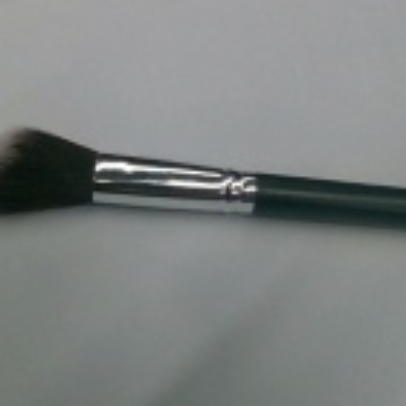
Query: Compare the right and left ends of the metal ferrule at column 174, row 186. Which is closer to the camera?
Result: Left
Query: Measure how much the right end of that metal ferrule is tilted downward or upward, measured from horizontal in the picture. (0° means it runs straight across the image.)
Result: Down by 5 degrees
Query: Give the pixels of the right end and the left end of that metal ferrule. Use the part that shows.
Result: column 255, row 194 and column 94, row 179
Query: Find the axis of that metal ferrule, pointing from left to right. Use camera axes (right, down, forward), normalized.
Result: (0.98, 0.08, 0.19)
